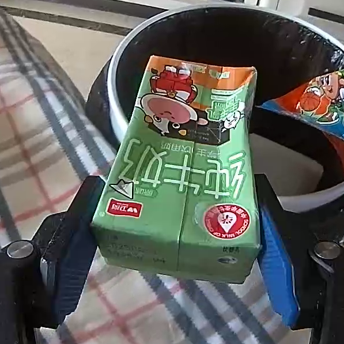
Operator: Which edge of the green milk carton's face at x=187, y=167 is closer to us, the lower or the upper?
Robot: The lower edge.
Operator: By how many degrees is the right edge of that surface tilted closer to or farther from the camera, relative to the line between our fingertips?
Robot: 3° farther from the camera.
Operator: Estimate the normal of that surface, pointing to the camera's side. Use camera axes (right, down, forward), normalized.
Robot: (0.06, -0.55, -0.83)
